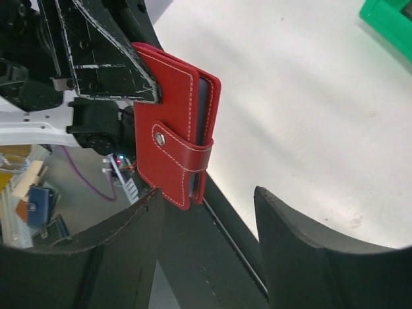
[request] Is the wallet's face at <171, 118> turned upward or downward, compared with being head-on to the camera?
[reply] Downward.
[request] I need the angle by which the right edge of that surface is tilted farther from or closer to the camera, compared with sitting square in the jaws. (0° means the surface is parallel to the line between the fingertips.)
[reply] Closer to the camera by 43 degrees.
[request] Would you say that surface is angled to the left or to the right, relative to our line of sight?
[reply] To the left.
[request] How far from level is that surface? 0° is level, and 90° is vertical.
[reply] 33 degrees.
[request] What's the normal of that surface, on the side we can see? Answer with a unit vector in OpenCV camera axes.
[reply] [-0.70, 0.26, -0.66]
